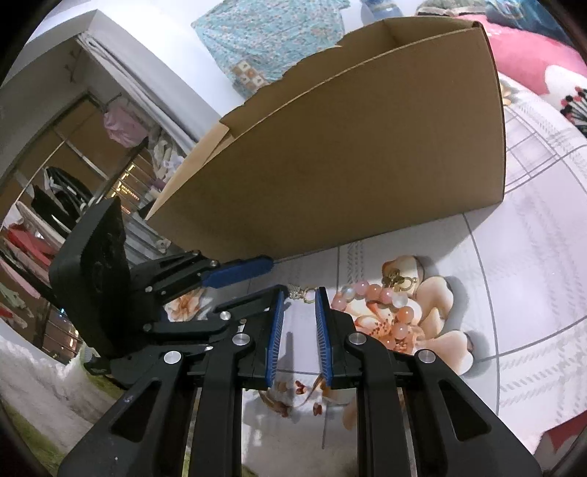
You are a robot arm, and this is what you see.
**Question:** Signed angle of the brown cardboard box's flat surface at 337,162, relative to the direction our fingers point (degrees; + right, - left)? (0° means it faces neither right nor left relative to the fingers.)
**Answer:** -9

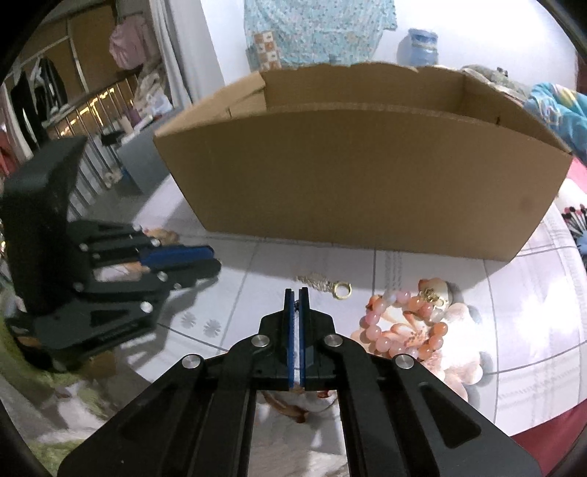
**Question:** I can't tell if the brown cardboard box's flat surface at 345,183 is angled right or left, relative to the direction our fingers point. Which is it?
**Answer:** left

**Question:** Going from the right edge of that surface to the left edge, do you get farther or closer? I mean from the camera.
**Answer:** farther

